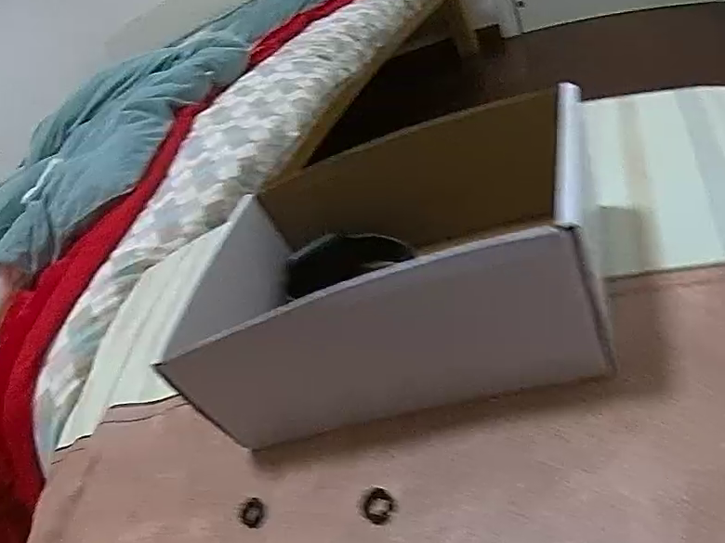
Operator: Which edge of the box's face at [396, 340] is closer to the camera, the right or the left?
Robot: The right edge.
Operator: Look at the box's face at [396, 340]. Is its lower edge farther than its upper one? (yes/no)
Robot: Yes.
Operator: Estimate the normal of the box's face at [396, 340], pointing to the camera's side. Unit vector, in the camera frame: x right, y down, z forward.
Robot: x=-0.21, y=0.64, z=-0.74
